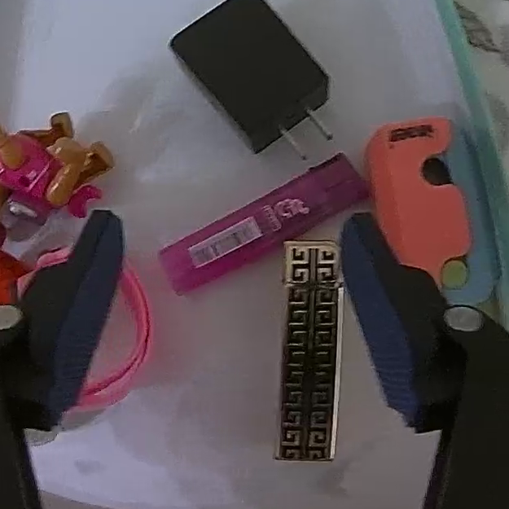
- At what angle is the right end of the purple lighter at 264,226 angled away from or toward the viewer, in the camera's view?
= 1° toward
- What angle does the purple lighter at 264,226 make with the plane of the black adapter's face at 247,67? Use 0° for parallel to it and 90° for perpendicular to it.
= 2°
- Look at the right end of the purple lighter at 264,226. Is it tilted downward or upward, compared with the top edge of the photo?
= Up
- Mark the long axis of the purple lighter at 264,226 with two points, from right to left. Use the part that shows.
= 358,170 and 168,278
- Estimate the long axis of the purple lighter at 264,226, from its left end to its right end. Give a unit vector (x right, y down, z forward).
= (0.87, -0.49, -0.06)
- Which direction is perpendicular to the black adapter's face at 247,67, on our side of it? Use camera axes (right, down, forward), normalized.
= (-0.04, -0.03, -1.00)
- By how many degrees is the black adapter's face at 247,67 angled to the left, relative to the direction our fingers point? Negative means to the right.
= 7
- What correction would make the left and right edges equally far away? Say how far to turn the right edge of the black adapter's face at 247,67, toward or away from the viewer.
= Turn it 4° away from the viewer
